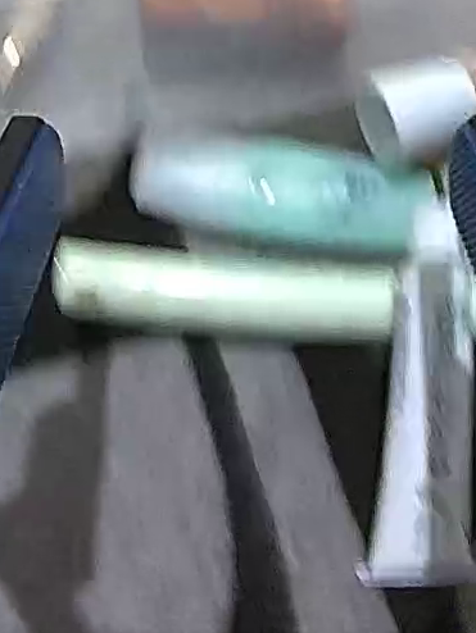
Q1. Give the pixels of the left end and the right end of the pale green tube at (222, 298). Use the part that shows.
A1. (51, 273) and (395, 310)

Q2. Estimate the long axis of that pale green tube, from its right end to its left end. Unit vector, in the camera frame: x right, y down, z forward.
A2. (-0.99, -0.10, -0.03)

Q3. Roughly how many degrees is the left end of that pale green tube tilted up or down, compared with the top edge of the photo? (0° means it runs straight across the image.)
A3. 6° up

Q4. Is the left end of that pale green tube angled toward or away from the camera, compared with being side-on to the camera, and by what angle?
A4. 1° toward

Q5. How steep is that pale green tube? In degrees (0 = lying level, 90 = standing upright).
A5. 1°

